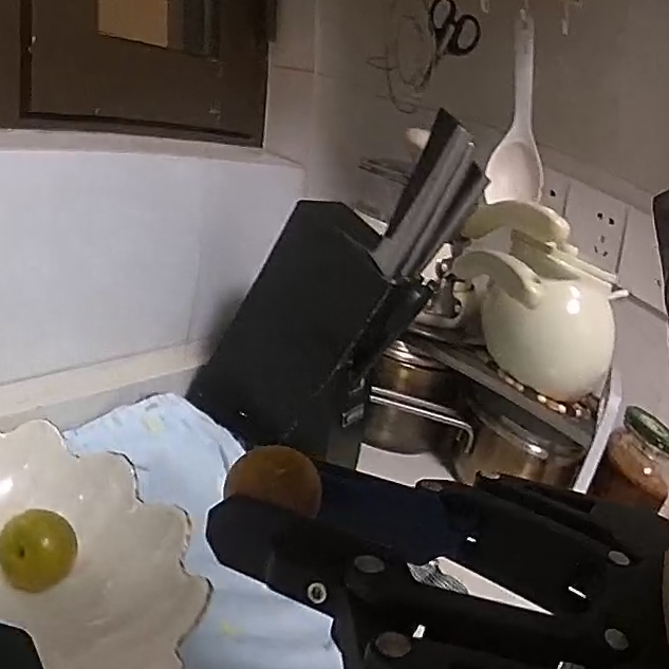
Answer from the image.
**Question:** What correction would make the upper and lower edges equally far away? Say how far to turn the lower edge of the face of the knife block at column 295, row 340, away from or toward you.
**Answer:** turn it toward me by 11 degrees

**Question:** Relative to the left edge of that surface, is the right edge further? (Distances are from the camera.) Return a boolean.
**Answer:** false

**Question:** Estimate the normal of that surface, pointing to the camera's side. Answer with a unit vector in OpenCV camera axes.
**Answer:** (-0.45, 0.16, -0.88)

